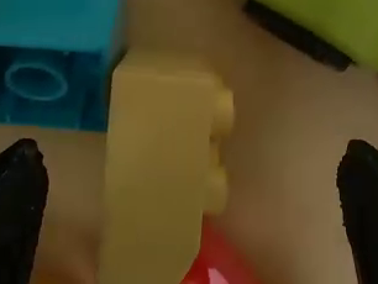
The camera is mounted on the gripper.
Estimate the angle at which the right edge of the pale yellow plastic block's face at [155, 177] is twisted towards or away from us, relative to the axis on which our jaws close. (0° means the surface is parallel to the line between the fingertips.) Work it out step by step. Normal (right, down, forward): x=0.00, y=0.33, z=-0.94
Line between the fingertips: x=1.00, y=-0.01, z=0.00
Result: 0 degrees
